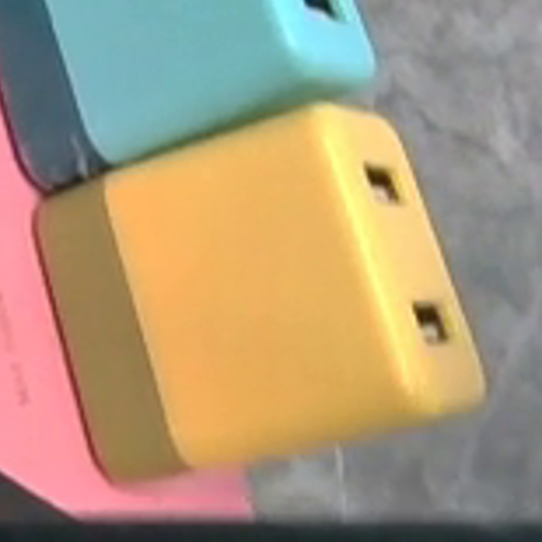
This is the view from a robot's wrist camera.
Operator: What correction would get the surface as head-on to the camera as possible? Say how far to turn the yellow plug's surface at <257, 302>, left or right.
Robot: Turn it 19 degrees right
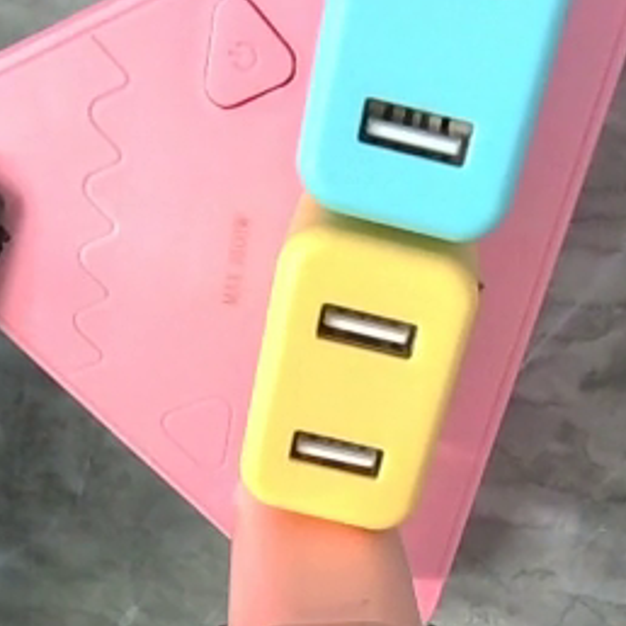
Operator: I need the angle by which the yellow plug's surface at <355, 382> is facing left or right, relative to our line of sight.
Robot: 6 degrees left
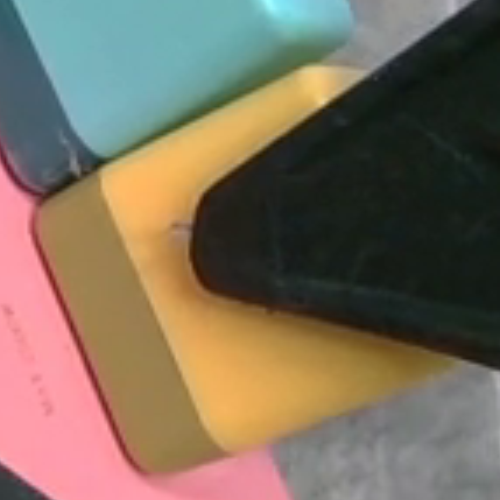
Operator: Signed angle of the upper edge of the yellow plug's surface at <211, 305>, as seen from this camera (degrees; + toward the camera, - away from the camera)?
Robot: 7
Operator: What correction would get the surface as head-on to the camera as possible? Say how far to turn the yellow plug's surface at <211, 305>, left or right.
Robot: Turn it 11 degrees right
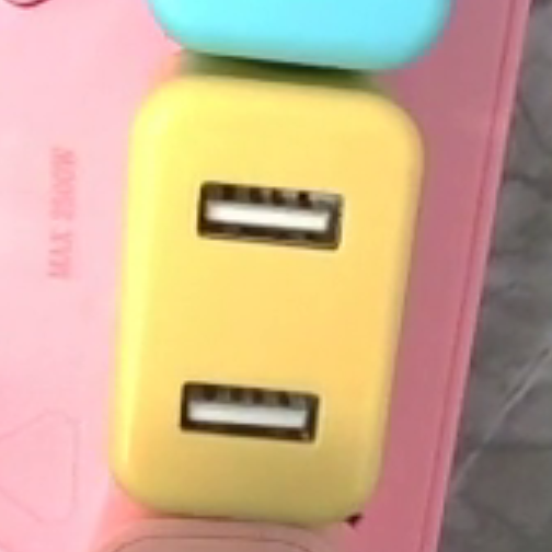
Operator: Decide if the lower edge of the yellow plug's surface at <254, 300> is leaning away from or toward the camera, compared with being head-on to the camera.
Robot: Away
